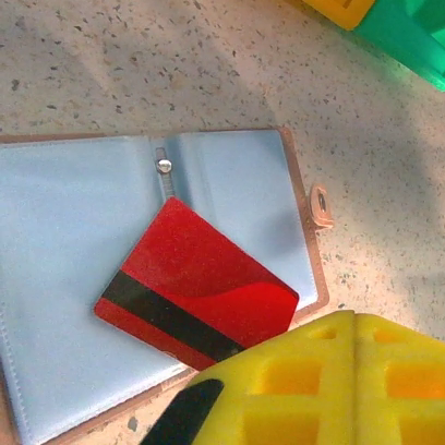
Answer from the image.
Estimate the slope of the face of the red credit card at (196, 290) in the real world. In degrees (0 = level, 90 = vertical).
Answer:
0°
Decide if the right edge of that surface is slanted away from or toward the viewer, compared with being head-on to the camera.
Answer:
away from the viewer
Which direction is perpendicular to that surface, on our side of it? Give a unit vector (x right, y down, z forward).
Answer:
(0.53, -0.14, -0.84)
